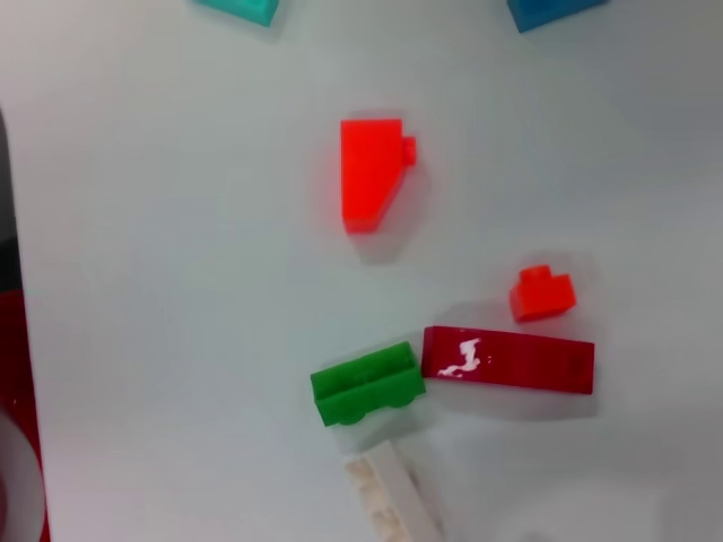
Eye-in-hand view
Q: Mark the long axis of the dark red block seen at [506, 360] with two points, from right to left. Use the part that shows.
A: [594, 370] and [423, 351]
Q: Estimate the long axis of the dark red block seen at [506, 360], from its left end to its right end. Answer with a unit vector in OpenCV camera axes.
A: x=0.99, y=0.11, z=-0.04
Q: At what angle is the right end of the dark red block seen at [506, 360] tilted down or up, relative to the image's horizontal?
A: 7 degrees down.
